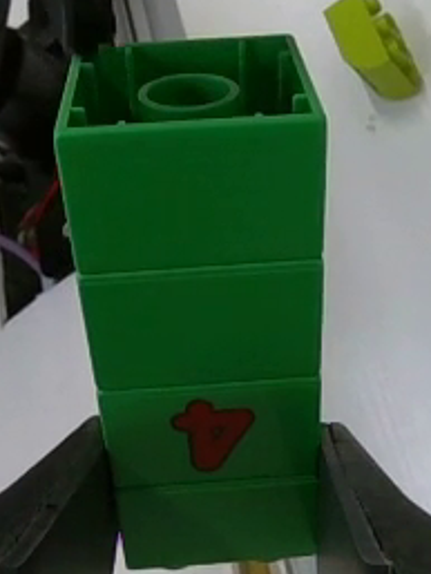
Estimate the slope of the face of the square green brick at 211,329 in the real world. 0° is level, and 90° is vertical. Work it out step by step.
Normal (right, down, forward): x=0.05, y=0.55, z=-0.83
Up: x=-0.60, y=-0.30, z=-0.75
Result: 65°

